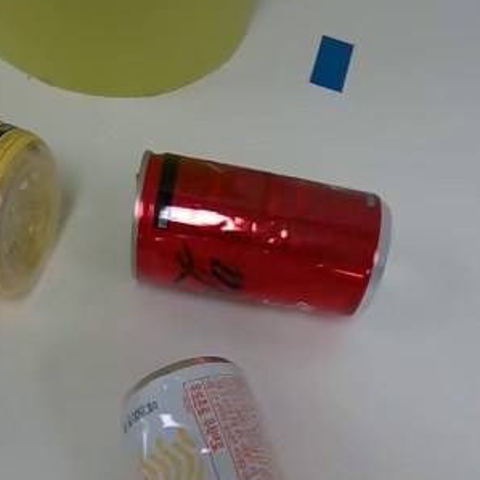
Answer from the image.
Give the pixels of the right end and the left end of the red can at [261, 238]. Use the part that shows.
[385, 262] and [134, 214]

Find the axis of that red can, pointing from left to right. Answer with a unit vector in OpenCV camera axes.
x=0.98, y=0.17, z=0.04

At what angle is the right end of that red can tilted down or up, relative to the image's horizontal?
11° down

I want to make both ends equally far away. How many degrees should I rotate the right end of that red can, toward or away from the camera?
Turn it 4° toward the camera

